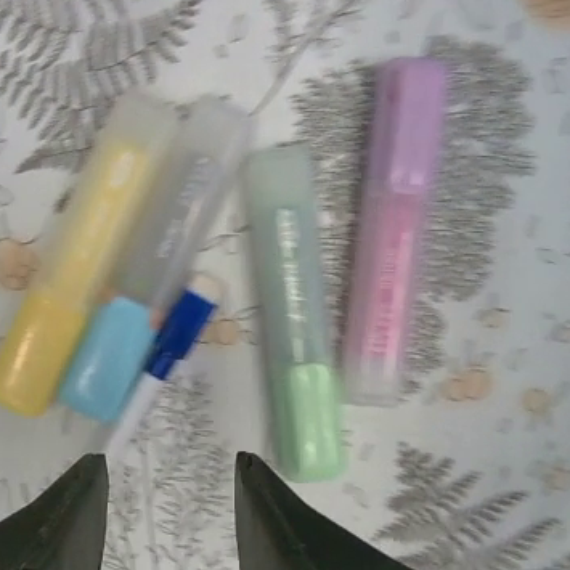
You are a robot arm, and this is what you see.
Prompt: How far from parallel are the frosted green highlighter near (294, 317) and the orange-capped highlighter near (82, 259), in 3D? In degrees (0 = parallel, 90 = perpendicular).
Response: 34 degrees

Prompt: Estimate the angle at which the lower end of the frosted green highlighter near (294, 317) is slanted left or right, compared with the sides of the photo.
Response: 7 degrees right

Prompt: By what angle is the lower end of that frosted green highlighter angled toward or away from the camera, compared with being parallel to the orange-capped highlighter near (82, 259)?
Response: 4 degrees away

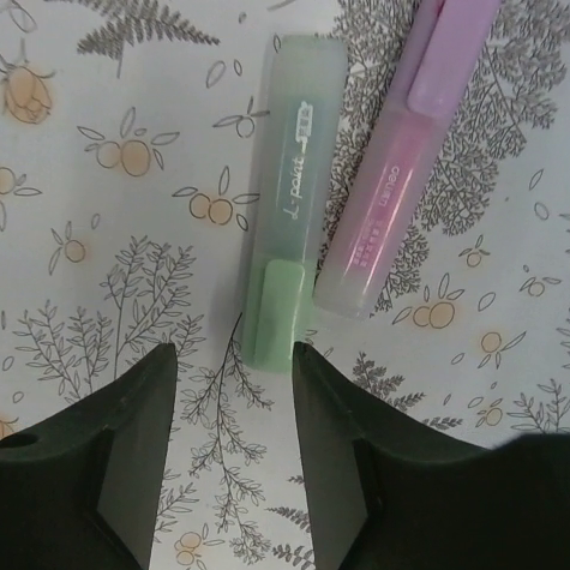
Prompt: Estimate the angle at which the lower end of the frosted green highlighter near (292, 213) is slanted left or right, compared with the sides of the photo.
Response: 7 degrees left

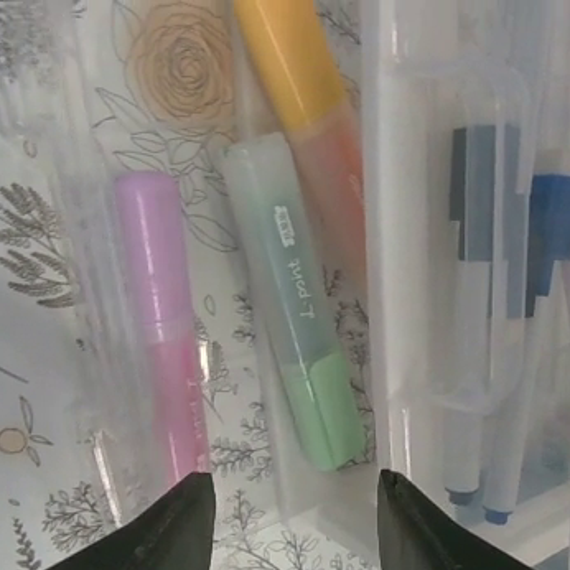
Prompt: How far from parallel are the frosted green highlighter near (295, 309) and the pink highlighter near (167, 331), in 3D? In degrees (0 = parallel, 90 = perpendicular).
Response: 11 degrees

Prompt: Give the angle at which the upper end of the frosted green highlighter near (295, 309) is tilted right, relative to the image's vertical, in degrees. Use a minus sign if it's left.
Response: -15

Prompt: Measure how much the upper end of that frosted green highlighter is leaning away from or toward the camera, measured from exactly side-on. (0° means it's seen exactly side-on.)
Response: 12 degrees toward

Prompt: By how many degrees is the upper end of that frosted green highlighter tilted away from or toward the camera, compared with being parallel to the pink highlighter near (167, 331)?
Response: 2 degrees away

